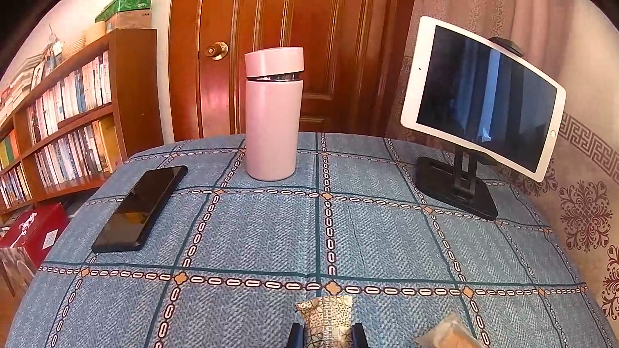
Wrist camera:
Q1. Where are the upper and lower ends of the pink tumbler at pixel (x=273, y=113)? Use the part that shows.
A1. (x=276, y=46) and (x=273, y=180)

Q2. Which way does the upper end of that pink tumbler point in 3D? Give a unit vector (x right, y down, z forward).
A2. x=0.06, y=-0.87, z=-0.49

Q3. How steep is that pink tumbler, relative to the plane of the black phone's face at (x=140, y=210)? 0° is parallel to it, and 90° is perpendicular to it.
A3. 89°

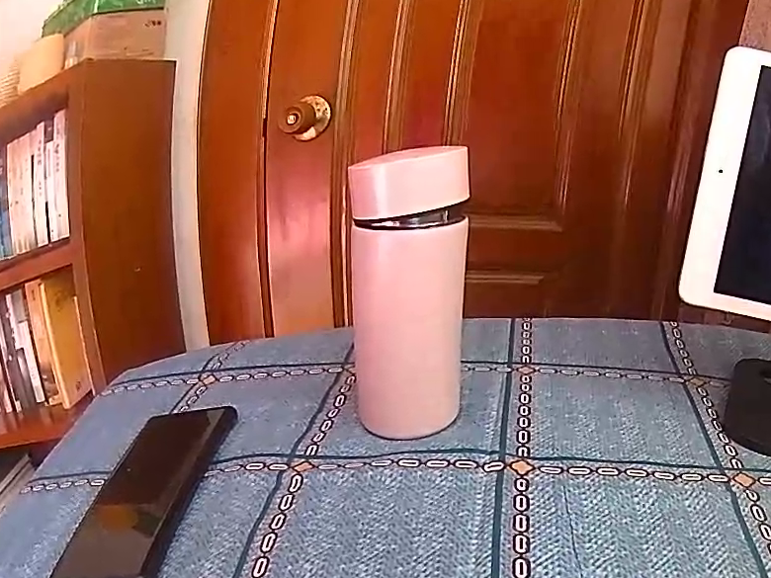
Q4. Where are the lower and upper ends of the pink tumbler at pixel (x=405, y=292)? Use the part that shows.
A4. (x=412, y=438) and (x=408, y=148)

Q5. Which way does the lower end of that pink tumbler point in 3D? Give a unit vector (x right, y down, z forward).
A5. x=0.07, y=0.95, z=0.30

